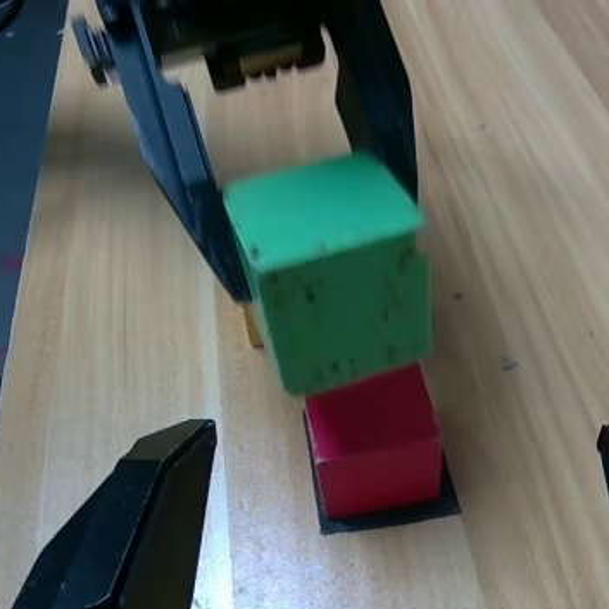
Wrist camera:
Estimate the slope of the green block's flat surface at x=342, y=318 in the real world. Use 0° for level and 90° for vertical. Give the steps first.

Normal (right, down, forward): [0.26, 0.51, -0.82]
Up: [-0.12, -0.70, -0.71]
Result: 79°

